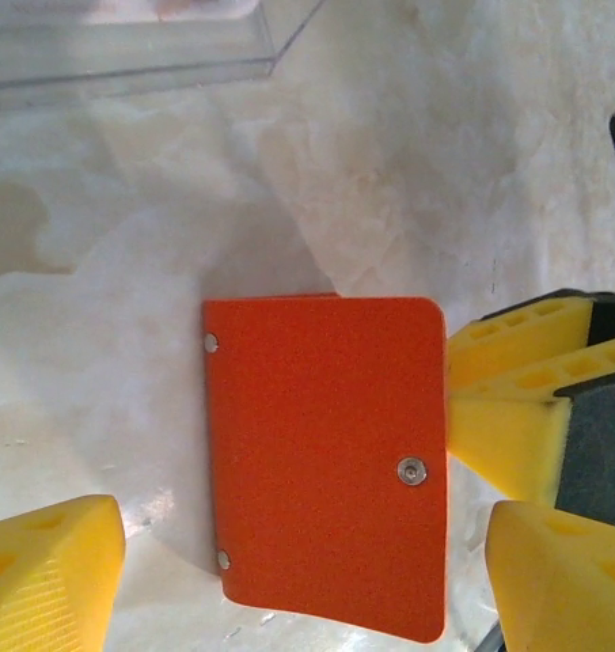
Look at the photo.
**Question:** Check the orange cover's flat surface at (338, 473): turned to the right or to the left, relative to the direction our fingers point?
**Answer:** left

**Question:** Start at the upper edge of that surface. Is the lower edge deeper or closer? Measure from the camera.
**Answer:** deeper

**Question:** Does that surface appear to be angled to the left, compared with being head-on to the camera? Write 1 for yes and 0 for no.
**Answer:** 1

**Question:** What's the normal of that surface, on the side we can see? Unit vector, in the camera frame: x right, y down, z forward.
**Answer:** [-0.40, 0.12, -0.91]

